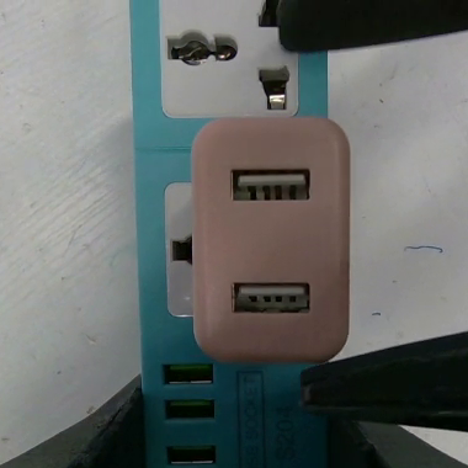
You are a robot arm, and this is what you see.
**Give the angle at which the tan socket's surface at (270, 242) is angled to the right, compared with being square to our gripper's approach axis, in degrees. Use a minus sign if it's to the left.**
-3

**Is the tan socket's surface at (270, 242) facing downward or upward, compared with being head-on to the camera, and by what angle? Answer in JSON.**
{"direction": "up", "degrees": 3}

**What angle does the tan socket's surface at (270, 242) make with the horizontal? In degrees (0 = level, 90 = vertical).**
21°

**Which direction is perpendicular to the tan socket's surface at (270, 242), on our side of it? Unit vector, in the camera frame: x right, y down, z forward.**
x=-0.09, y=-0.06, z=-0.99

